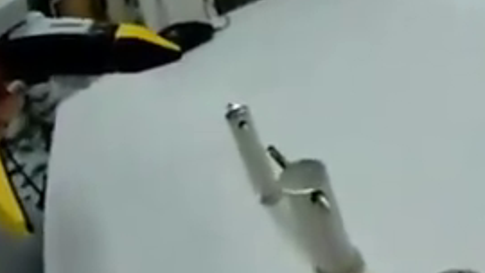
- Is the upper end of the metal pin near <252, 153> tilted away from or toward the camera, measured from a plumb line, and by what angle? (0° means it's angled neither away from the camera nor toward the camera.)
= Toward by 1°
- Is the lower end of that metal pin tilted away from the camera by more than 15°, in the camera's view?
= Yes
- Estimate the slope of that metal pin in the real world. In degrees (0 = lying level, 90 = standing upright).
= 89°
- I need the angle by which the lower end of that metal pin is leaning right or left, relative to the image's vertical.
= Right by 22°
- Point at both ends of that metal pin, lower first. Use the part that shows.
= <273, 203> and <234, 102>
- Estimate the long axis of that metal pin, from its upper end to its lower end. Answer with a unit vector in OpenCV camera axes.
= x=0.32, y=0.78, z=0.53
